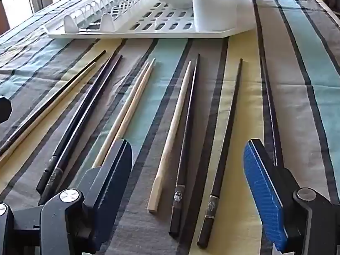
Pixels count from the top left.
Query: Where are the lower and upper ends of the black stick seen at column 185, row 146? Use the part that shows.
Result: column 173, row 237 and column 197, row 53
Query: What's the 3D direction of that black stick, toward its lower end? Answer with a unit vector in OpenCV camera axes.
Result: [-0.15, 0.69, -0.71]
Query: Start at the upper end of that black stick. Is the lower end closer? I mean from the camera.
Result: yes
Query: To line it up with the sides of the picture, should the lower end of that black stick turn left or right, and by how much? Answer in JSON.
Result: {"turn": "right", "degrees": 8}
